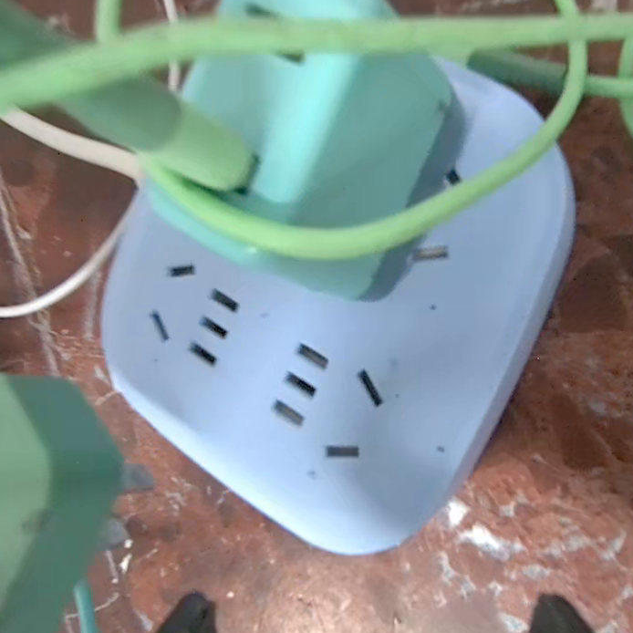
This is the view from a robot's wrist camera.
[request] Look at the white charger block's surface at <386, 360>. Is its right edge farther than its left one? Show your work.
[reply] Normal (right, down, forward): x=-0.45, y=-0.01, z=-0.89
Result: no
